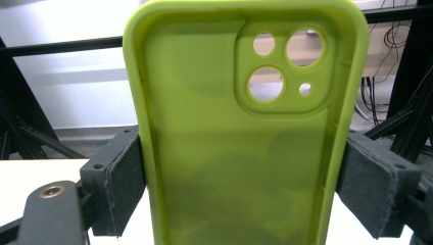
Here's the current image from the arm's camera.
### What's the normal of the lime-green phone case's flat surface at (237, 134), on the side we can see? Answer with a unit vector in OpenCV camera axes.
(0.00, 0.34, -0.94)

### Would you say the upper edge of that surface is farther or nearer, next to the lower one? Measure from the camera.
Nearer.

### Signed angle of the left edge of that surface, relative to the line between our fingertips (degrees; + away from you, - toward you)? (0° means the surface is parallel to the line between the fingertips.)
0

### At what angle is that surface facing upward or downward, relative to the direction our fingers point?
2 degrees down.

